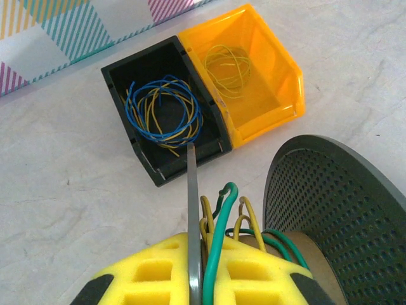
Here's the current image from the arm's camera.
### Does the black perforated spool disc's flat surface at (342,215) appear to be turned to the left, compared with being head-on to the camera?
yes

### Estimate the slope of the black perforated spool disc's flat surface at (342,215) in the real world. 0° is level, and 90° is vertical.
83 degrees

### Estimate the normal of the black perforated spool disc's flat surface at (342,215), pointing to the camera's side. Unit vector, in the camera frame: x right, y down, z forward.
x=-1.00, y=0.01, z=-0.07

